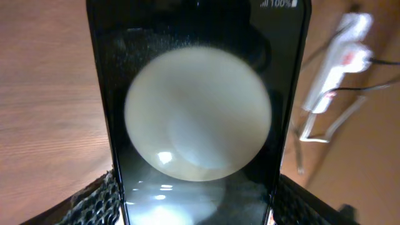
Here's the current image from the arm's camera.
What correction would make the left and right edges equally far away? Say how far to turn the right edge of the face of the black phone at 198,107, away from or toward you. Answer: 0°.
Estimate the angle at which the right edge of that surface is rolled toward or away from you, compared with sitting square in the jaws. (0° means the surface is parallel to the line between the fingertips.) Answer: 0°.
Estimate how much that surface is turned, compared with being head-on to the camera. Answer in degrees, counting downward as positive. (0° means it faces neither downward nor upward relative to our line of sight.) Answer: 19
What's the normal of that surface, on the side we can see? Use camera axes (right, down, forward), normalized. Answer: [0.00, 0.35, -0.94]
